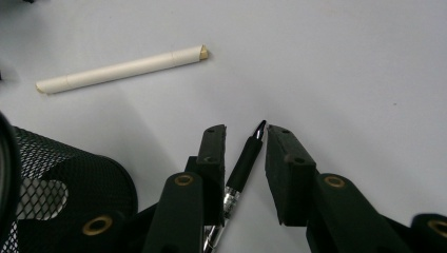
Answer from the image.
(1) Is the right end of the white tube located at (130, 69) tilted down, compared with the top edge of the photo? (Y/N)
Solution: N
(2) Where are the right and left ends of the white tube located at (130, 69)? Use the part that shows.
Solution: (207, 52) and (37, 89)
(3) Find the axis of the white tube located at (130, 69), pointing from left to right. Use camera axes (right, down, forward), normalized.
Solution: (0.98, -0.21, -0.01)
